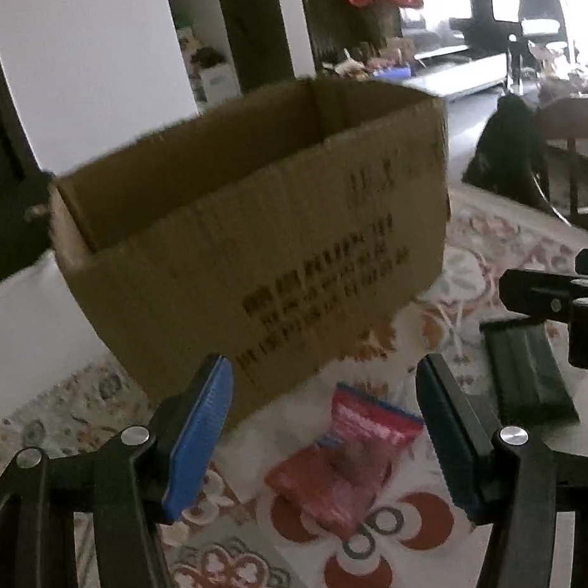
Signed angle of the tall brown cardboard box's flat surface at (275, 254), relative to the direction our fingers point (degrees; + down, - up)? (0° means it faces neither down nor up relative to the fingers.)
18
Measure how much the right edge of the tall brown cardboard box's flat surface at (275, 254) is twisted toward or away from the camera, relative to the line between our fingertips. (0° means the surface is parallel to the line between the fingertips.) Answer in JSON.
{"direction": "away", "degrees": 37}
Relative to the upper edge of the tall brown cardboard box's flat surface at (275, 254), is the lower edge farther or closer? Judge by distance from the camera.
farther
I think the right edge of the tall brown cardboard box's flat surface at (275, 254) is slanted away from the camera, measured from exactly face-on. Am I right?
yes
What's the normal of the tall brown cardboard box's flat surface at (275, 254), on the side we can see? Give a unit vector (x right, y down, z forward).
(0.56, 0.50, -0.66)
